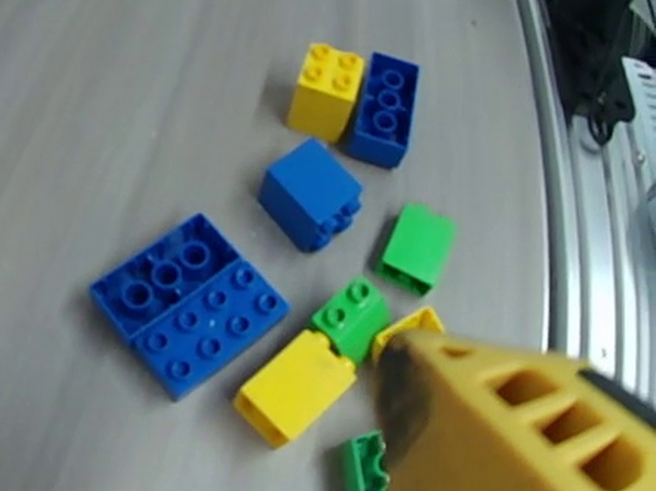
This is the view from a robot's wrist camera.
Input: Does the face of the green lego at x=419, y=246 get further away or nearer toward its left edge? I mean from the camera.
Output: Nearer.
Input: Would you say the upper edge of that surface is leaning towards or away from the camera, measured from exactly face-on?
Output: Away.
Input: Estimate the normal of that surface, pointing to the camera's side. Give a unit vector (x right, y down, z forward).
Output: x=0.23, y=-0.43, z=-0.87
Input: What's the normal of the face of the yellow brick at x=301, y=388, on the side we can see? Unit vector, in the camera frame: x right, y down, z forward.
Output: x=0.23, y=-0.44, z=-0.87
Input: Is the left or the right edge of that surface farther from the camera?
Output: Right.
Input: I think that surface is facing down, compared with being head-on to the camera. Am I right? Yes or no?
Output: No.
